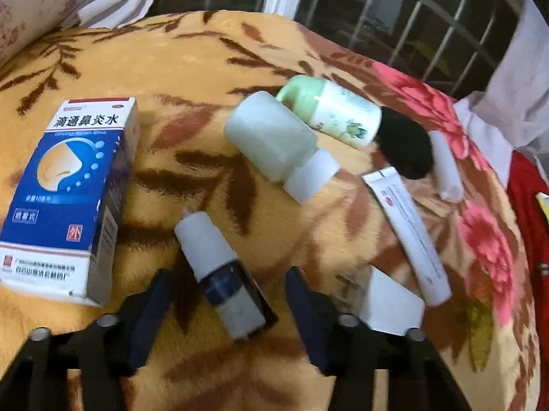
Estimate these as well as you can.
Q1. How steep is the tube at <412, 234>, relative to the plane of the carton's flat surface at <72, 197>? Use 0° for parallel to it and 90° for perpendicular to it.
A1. 2 deg.

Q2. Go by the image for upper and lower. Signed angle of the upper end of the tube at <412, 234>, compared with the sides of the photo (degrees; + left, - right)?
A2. 23

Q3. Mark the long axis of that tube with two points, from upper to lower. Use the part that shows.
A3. <377, 166> and <437, 306>

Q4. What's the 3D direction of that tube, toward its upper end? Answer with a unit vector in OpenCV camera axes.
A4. (-0.34, -0.86, 0.38)

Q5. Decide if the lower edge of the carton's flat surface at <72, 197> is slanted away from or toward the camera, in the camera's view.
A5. Toward.

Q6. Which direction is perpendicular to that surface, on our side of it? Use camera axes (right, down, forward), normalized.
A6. (0.33, -0.52, -0.79)

